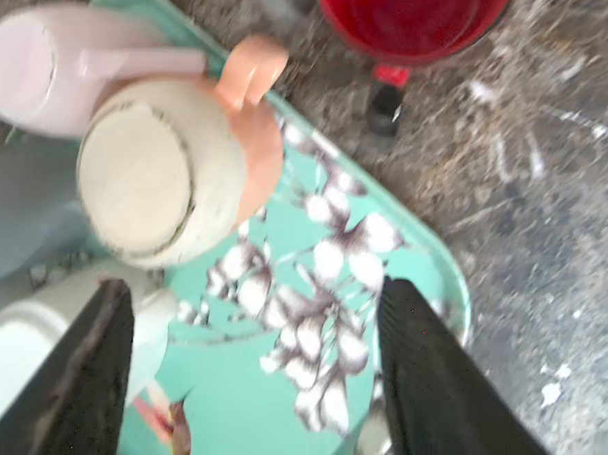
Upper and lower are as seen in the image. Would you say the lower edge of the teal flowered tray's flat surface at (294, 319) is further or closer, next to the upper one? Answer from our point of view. further
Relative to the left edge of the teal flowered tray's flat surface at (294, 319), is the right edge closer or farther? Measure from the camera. closer
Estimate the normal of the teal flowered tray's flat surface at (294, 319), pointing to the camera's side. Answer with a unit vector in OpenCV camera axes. x=-0.24, y=0.24, z=-0.94
